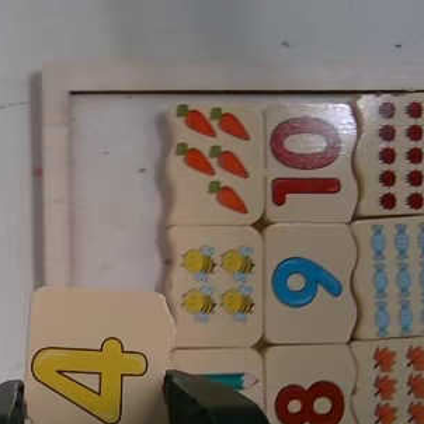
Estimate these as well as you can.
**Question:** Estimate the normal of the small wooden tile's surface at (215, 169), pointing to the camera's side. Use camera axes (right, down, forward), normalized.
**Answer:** x=0.31, y=-0.22, z=-0.92

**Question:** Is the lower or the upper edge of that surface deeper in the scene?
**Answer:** The upper edge.

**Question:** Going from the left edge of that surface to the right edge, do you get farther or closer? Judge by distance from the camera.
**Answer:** Farther.

